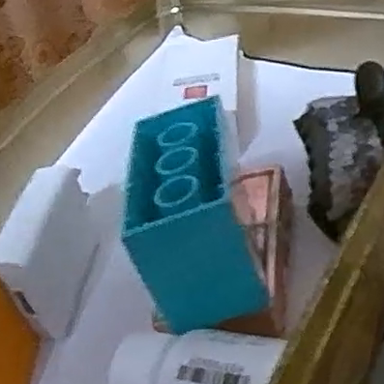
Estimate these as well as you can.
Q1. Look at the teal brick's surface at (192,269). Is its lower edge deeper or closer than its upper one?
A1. Deeper

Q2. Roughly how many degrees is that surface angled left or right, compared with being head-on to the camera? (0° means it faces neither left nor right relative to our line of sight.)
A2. Right by 4°

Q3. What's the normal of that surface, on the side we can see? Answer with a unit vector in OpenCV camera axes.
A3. (0.04, 0.52, -0.85)

